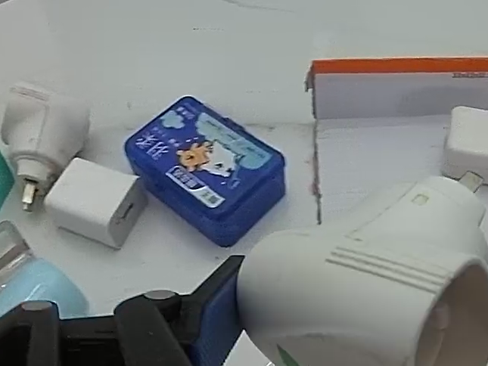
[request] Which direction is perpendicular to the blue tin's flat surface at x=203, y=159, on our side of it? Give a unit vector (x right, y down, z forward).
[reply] (-0.13, -0.61, -0.78)
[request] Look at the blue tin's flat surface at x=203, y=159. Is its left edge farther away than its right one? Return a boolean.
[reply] True
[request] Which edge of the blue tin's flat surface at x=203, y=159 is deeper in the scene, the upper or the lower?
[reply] Upper.
